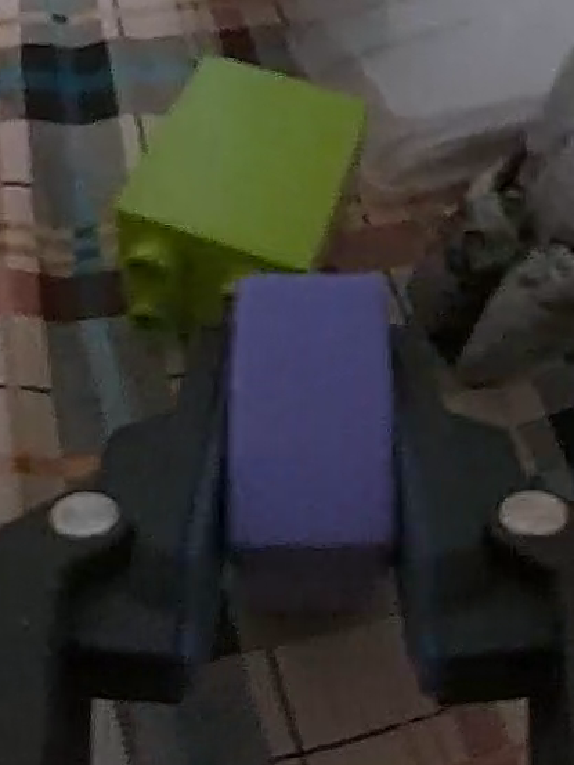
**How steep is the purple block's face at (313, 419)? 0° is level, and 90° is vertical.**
6°

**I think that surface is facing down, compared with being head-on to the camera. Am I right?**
Nope

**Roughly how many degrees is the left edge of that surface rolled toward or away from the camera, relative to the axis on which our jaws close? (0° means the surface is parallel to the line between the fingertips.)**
0°

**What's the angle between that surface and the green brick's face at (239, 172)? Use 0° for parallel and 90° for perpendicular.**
6°

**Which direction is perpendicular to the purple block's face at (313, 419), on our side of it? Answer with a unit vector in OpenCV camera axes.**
[-0.01, -0.41, -0.91]

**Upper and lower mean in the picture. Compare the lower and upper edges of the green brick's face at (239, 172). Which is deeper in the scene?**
The upper edge

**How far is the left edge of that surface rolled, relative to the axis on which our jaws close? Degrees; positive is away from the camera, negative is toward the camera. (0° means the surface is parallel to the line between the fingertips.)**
-6

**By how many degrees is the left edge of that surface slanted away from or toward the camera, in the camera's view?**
4° toward the camera

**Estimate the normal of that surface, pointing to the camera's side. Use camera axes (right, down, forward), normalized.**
[0.09, -0.43, -0.90]

